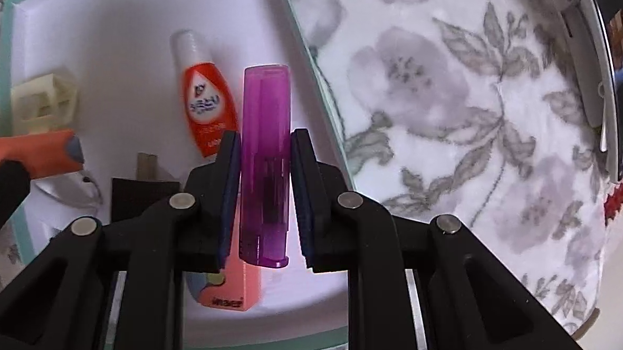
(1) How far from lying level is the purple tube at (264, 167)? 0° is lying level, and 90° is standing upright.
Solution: 1°
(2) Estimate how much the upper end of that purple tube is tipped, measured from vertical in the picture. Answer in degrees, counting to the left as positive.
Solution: -3
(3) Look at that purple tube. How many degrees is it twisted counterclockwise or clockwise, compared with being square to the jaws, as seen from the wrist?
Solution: CW by 3°
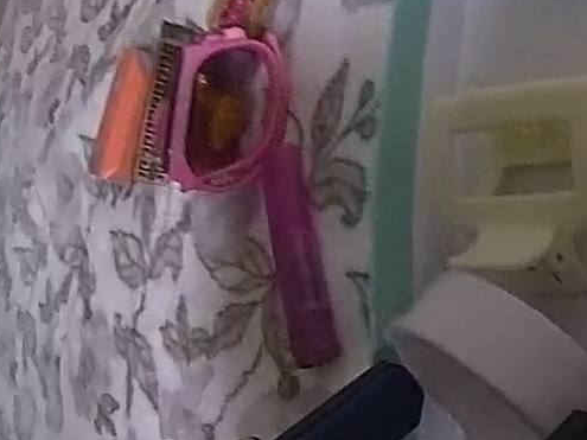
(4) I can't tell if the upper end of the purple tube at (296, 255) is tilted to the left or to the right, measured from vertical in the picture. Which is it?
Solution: left
